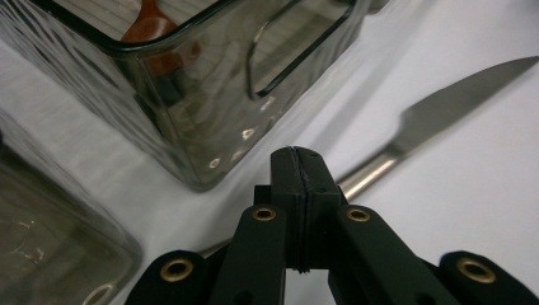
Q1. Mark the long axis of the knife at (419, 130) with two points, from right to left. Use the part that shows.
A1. (526, 47) and (340, 191)

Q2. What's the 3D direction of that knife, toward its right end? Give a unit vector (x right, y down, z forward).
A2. [0.80, -0.52, 0.29]

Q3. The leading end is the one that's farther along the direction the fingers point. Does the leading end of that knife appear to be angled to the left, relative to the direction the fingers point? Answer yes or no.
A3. No.

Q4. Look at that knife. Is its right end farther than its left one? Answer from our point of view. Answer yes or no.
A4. Yes.

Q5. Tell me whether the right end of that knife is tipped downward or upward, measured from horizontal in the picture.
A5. Up.

